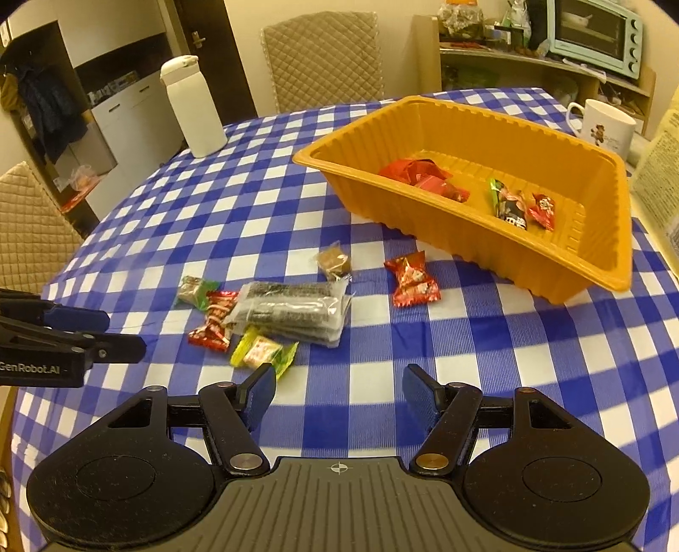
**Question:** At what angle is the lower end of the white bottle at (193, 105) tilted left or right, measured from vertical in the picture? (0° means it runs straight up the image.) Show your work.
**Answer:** Ends: lower (211, 153); upper (176, 57)
Result: right by 20°

